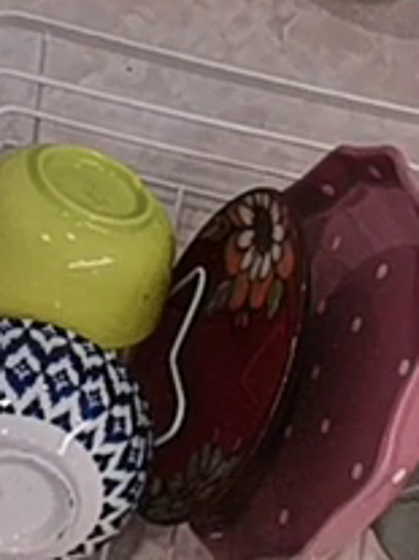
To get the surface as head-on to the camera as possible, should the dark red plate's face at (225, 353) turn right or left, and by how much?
turn it right by 58°
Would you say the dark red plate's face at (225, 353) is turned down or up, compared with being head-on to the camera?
up
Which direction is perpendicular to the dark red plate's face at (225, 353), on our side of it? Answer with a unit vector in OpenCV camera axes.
x=-0.84, y=-0.26, z=-0.48
